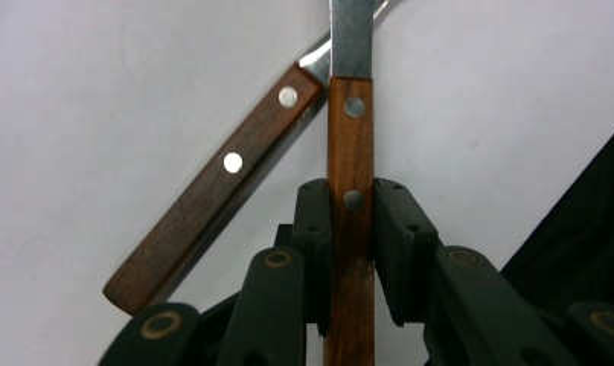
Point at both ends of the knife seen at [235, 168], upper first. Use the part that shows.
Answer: [336, 43] and [122, 309]
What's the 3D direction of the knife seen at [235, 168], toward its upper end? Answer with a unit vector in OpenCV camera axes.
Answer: (0.63, -0.77, -0.08)
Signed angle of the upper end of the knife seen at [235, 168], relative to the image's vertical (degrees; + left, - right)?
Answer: -39
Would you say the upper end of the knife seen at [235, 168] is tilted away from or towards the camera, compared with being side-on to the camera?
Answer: towards
